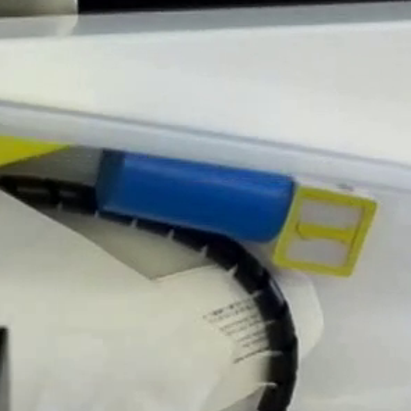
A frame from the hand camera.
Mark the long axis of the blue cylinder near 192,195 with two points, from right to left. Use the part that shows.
288,215 and 97,176
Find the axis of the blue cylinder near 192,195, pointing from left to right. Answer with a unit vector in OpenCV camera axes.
x=0.93, y=0.19, z=0.33
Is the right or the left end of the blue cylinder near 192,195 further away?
right
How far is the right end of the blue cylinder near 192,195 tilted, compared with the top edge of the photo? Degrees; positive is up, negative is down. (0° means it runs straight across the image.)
-11
